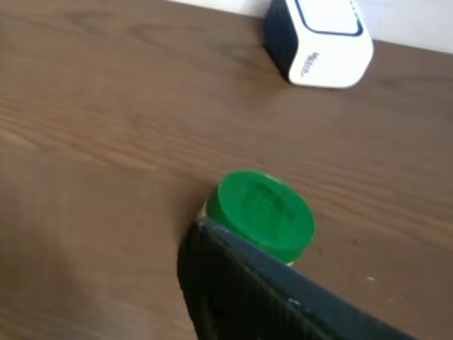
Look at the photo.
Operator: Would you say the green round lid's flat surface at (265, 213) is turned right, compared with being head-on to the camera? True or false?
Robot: True
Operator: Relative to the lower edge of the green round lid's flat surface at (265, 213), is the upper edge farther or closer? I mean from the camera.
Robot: Farther
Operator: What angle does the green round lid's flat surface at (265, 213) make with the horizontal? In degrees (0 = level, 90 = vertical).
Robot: 3°
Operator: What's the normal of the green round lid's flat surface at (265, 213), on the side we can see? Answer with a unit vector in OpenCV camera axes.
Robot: (0.39, -0.60, -0.70)
